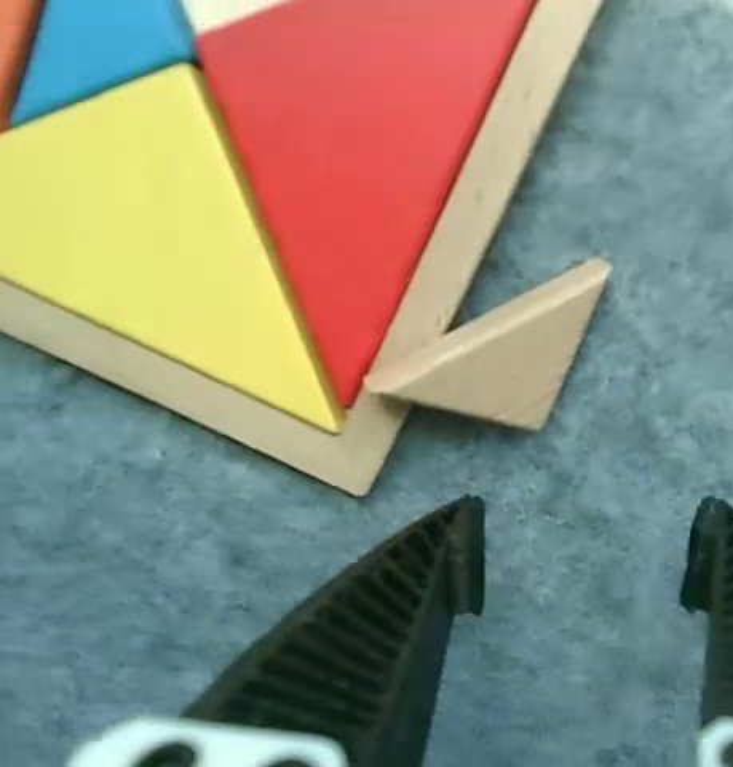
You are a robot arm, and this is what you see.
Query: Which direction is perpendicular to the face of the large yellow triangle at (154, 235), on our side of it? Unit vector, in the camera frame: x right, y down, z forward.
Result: [-0.22, 0.19, -0.96]
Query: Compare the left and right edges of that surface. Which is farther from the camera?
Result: Left
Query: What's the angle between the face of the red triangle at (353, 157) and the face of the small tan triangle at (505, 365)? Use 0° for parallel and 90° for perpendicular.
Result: 20 deg
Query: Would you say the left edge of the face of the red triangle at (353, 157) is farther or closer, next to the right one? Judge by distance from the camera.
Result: Farther
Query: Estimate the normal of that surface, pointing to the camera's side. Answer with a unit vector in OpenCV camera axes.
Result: [-0.25, 0.19, -0.95]
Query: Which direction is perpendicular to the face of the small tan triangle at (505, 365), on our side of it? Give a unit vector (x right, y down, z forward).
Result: [0.09, 0.29, -0.95]
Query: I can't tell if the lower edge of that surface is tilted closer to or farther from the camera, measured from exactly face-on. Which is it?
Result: Farther
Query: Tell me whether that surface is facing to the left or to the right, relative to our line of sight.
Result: Right
